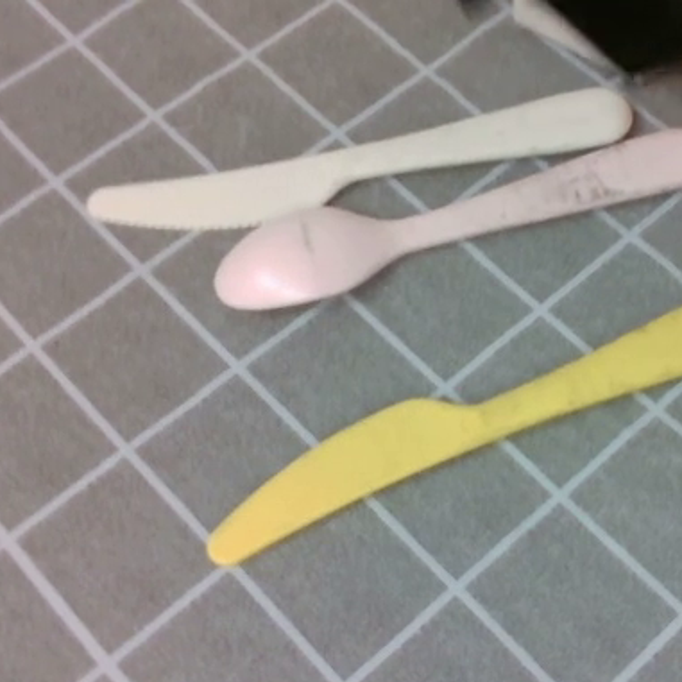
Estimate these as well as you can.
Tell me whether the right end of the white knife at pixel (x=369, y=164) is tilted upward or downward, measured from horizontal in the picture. Upward
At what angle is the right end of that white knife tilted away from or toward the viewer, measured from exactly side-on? 0 deg
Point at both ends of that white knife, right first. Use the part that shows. (x=630, y=102) and (x=94, y=228)
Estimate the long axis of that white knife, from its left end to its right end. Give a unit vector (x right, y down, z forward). x=0.96, y=-0.25, z=-0.07
